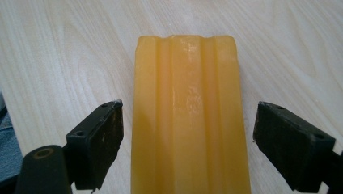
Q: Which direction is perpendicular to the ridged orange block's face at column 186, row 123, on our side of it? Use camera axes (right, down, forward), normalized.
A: (0.02, -0.24, -0.97)
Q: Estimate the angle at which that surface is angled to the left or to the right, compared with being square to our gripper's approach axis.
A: 1 deg right
